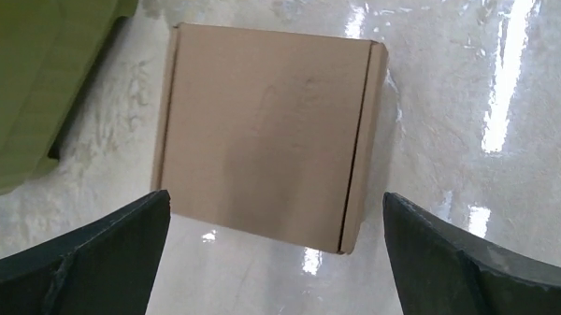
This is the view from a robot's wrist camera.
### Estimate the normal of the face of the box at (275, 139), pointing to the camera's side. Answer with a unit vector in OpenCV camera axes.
x=-0.31, y=0.07, z=-0.95

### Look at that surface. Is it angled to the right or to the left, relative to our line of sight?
To the left.

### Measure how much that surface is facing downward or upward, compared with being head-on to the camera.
2 degrees downward.

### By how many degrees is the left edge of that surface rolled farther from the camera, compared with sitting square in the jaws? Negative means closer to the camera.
17

